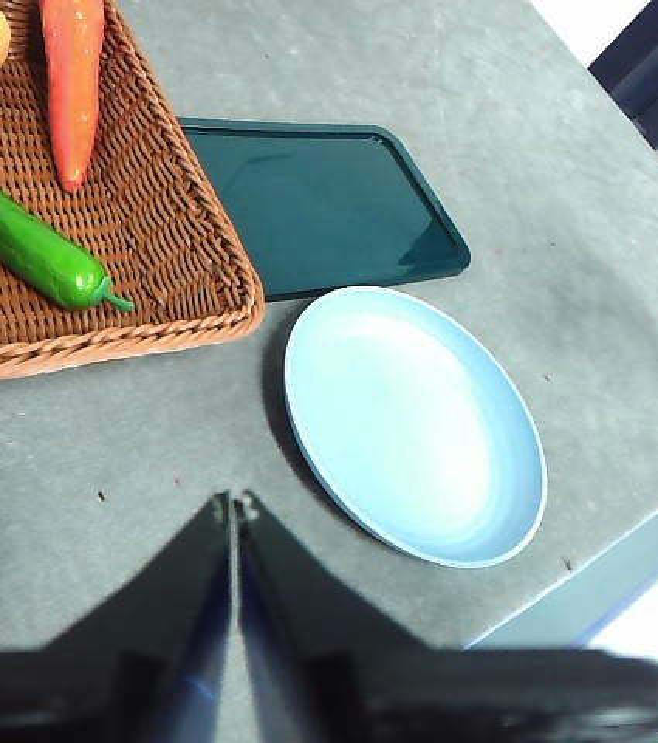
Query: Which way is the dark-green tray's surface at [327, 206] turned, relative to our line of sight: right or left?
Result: Right
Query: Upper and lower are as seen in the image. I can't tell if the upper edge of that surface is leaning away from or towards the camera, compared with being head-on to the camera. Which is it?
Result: Away from the camera
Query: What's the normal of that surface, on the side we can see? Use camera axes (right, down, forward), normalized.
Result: [0.52, -0.50, -0.69]
